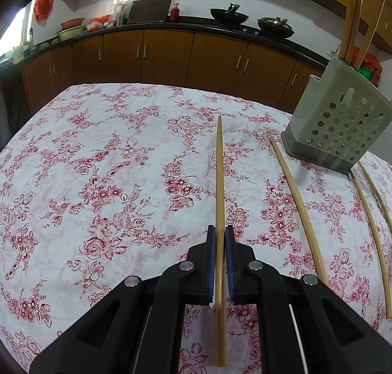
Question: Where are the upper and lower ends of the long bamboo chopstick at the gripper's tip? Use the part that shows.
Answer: column 219, row 115 and column 220, row 367

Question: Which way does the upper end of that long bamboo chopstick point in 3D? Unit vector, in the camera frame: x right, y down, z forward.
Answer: [0.08, -0.78, 0.62]

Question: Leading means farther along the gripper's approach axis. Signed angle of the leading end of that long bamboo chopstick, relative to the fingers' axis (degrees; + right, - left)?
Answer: 0

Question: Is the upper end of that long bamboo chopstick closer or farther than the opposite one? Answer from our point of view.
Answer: Farther

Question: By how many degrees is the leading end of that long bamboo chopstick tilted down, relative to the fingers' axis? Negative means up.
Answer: -36

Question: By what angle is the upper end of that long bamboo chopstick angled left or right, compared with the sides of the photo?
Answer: 0 degrees

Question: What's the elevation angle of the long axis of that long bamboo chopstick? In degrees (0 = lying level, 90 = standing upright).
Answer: 0 degrees

